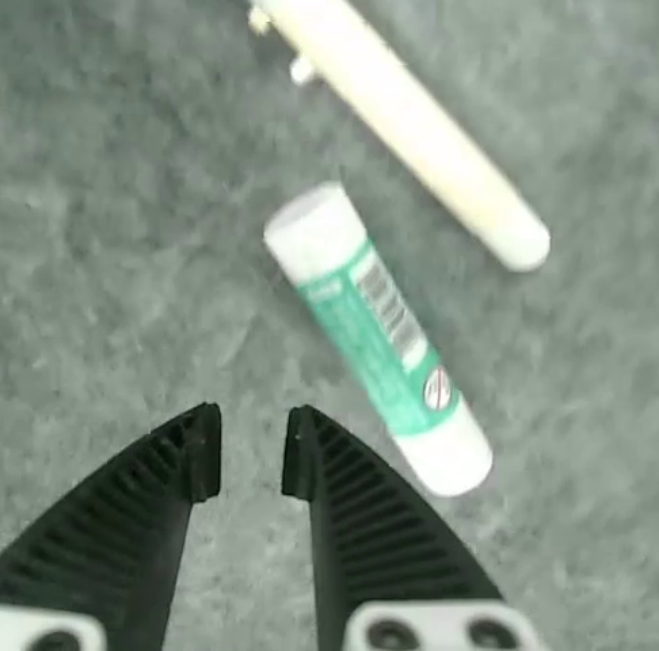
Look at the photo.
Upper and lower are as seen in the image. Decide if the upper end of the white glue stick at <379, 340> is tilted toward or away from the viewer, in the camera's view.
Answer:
Toward
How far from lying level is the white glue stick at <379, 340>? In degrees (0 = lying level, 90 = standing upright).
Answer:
2°
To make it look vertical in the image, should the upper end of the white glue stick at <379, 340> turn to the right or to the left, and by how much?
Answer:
Turn it 30° right
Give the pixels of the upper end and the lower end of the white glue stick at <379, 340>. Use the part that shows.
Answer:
<297, 198> and <466, 491>
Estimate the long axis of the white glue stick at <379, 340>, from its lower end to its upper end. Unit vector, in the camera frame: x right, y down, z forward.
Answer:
(-0.48, -0.80, -0.35)
